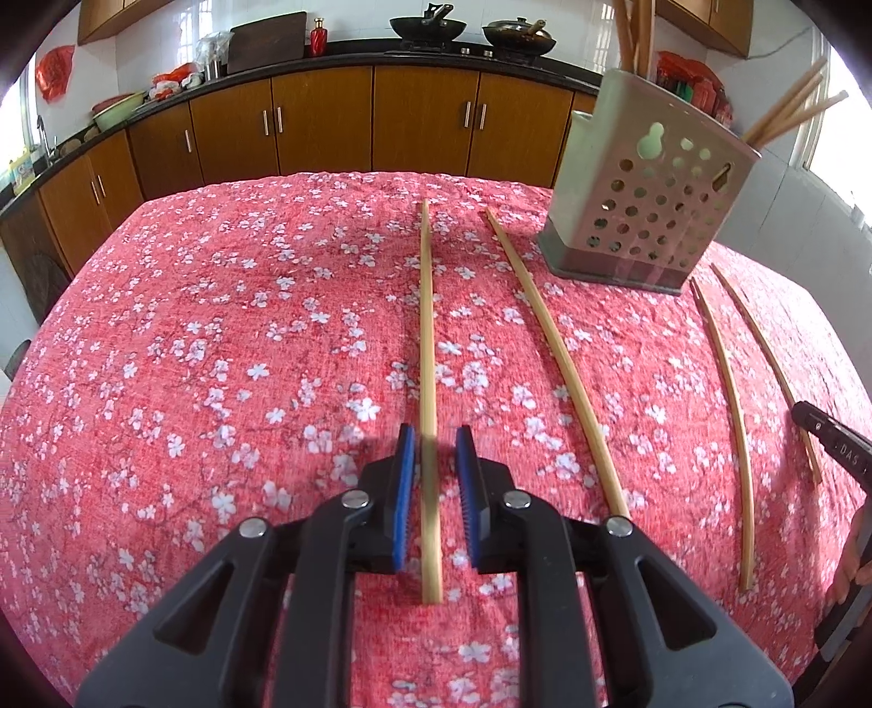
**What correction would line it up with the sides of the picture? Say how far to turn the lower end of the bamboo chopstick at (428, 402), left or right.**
Turn it 1 degree left.

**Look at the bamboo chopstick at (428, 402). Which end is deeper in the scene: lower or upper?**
Upper.

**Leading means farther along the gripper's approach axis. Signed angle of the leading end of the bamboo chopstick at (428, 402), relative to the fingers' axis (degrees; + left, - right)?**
2

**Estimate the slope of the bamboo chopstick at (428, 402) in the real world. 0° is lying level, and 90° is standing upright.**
0 degrees.

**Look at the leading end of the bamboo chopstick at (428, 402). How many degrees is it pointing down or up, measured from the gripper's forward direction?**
36 degrees up.

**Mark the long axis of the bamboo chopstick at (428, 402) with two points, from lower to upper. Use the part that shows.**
(432, 603) and (425, 199)

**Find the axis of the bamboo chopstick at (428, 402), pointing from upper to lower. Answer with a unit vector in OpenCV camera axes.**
(0.03, 0.78, -0.62)

